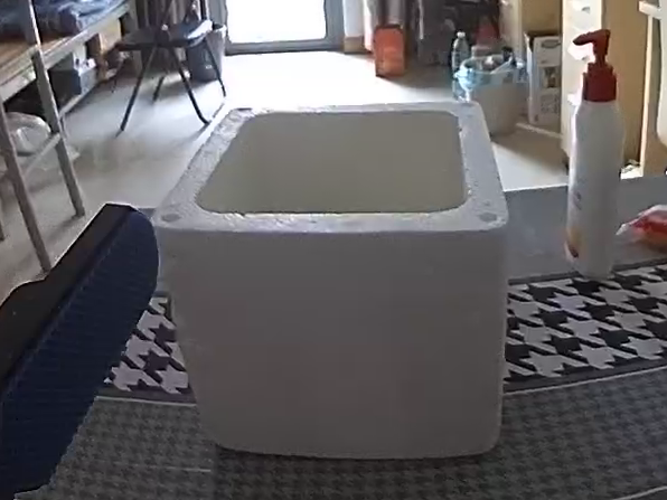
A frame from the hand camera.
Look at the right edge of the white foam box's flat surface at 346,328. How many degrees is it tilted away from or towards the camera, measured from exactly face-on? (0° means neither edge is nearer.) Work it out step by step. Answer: Normal (right, down, forward): x=-0.11, y=0.53, z=-0.84
Result: towards by 6 deg
